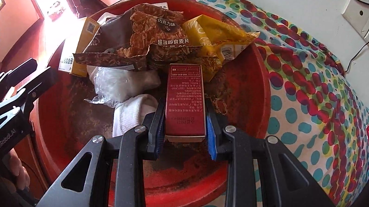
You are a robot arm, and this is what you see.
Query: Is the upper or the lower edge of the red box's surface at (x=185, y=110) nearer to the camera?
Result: Lower.
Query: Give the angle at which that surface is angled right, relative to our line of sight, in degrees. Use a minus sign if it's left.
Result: -1
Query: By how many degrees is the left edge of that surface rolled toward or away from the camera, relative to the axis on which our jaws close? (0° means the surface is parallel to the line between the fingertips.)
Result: 0 deg.
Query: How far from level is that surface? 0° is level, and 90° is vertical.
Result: 4 deg.
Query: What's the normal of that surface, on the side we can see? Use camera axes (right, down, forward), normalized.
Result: [-0.02, -0.38, -0.93]
